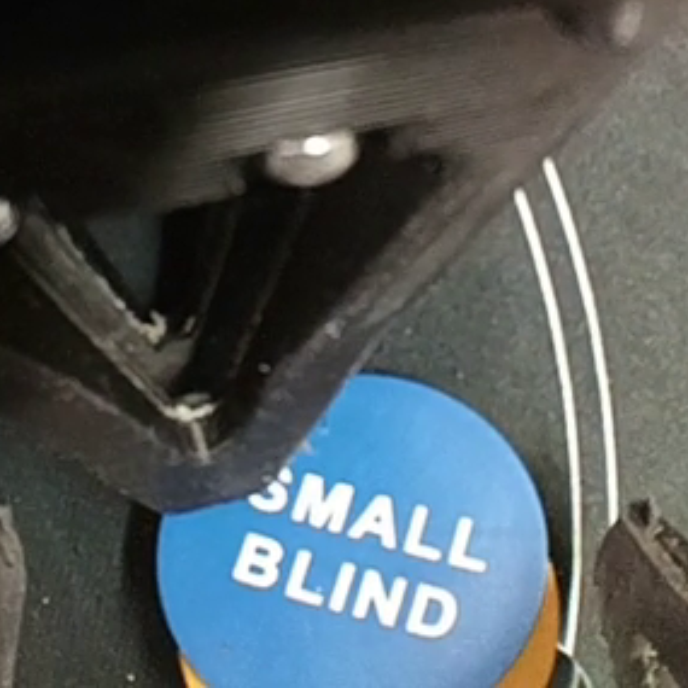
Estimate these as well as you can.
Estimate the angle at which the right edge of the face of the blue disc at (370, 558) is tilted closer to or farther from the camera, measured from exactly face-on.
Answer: Farther by 4°
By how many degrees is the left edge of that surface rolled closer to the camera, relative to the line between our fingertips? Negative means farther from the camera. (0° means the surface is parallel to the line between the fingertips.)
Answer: 1
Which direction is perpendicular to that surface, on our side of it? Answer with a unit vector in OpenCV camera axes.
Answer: [0.05, -0.23, -0.97]
